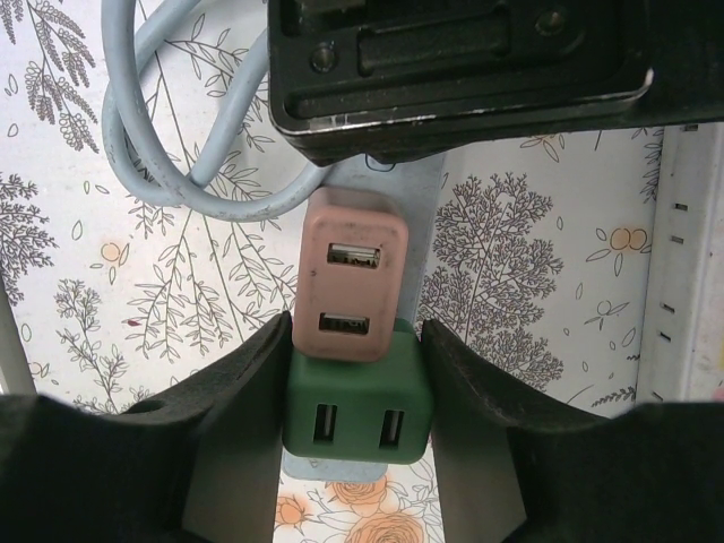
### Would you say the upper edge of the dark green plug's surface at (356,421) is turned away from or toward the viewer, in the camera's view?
toward

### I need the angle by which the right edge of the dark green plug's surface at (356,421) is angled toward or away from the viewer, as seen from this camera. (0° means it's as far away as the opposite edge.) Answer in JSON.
{"direction": "away", "degrees": 2}

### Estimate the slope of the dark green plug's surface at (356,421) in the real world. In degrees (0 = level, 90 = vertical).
1 degree

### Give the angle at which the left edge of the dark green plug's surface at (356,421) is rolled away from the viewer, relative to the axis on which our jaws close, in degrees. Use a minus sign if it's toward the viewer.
-3

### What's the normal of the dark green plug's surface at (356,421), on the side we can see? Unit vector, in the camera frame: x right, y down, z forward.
(0.04, 0.30, -0.95)

